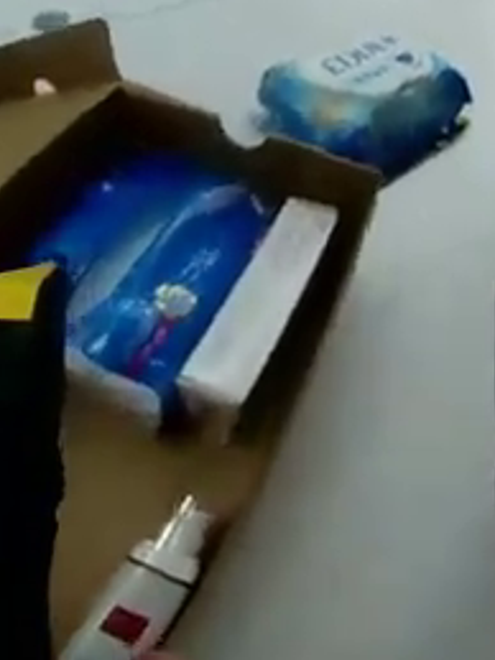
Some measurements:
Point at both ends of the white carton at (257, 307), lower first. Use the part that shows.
(195, 413) and (316, 199)
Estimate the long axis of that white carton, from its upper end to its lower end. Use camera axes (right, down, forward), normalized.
x=-0.42, y=0.78, z=-0.46
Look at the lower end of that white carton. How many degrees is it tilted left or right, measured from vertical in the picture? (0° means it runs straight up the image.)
Left by 30°
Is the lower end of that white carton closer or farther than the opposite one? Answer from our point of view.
Closer
